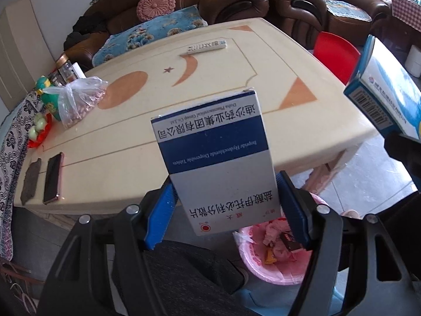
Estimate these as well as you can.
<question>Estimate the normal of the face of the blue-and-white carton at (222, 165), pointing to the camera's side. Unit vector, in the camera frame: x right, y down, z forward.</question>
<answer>x=-0.07, y=0.31, z=-0.95</answer>
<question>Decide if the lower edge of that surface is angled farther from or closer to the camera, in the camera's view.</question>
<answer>Farther.</answer>
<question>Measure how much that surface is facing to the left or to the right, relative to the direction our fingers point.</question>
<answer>1 deg right.</answer>
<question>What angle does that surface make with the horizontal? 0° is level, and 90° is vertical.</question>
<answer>49 deg.</answer>
